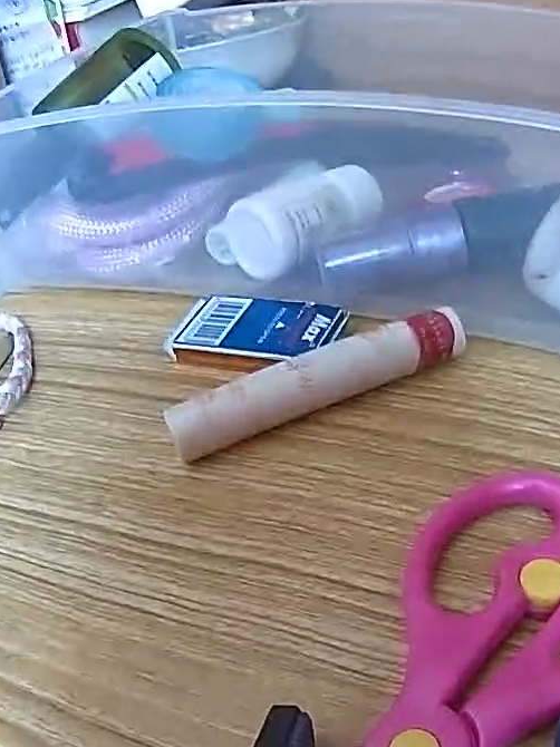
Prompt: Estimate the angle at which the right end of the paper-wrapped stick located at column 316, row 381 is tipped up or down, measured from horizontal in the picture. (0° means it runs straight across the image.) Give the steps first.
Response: Ends: right column 462, row 326; left column 173, row 442
Result: 22 deg up

